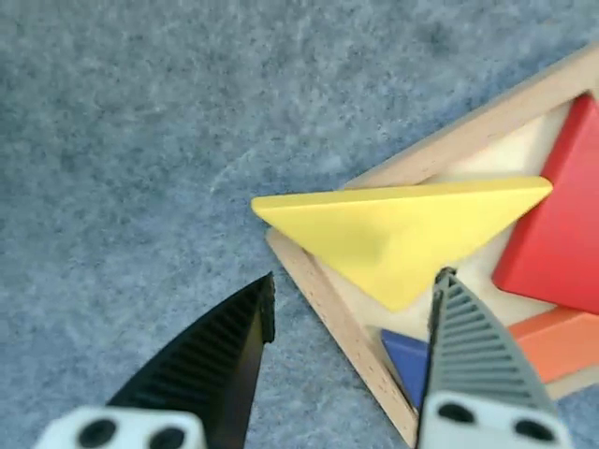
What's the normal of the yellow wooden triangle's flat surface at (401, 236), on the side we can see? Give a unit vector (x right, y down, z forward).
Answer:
x=0.06, y=0.56, z=-0.83
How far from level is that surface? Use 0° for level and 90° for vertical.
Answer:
13°
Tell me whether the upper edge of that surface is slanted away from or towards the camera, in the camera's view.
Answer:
towards
